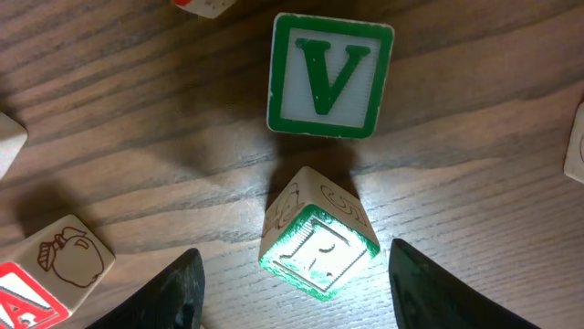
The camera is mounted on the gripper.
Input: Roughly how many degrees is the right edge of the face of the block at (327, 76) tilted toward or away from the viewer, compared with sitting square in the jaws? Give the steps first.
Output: Normal (right, down, forward): (0.00, 0.36, -0.93)
Line between the fingertips: (1.00, 0.01, 0.00)
Result: 0 deg
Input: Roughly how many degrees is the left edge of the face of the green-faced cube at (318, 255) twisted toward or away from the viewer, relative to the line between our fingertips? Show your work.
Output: Normal (right, down, forward): (-0.02, 0.34, -0.94)
Line between the fingertips: (1.00, 0.01, 0.00)
Result: away from the viewer by 1 deg
